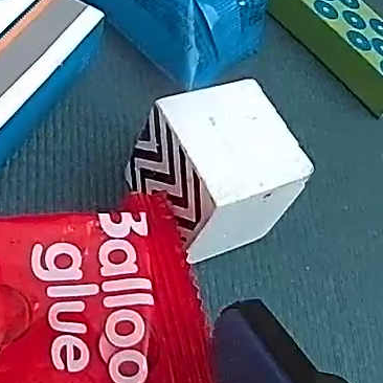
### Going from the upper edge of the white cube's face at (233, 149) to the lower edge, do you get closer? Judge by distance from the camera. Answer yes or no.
yes

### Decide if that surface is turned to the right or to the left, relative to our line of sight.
right

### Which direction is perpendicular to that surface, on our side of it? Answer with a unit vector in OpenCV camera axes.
x=0.34, y=-0.52, z=-0.78

